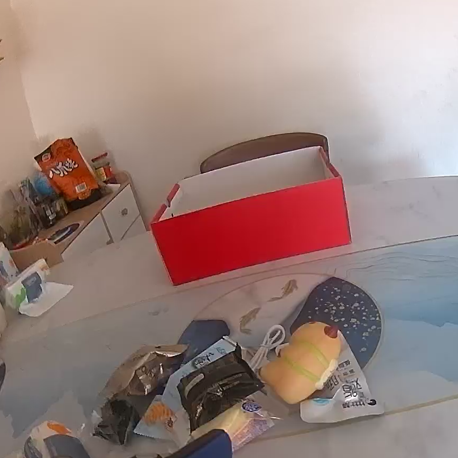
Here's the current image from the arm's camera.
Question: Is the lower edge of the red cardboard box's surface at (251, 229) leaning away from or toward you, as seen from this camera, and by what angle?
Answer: 26 deg away.

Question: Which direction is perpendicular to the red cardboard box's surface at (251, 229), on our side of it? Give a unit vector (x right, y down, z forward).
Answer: x=-0.05, y=0.44, z=-0.89

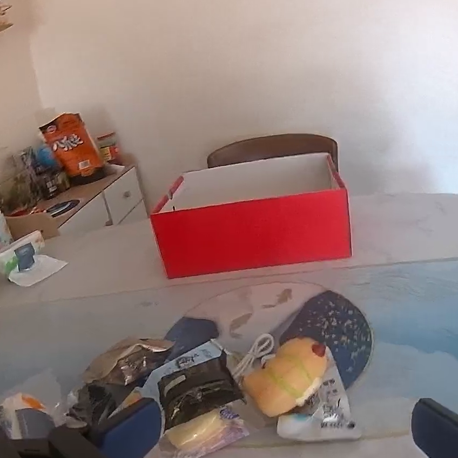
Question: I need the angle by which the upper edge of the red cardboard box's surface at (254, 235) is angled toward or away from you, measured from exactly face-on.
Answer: 28 deg toward.

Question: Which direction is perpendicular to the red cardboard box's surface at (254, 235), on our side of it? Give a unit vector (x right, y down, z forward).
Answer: x=-0.11, y=0.45, z=-0.89

